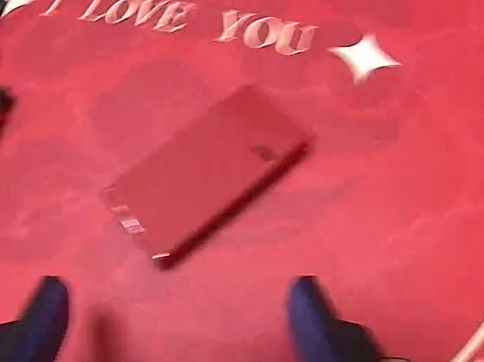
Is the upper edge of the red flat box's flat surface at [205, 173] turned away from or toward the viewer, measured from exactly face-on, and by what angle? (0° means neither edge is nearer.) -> 25 deg away from the viewer.
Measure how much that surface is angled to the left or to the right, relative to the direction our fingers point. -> 14 deg to the left.
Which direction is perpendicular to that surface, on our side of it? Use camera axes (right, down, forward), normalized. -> (-0.05, -0.41, -0.91)
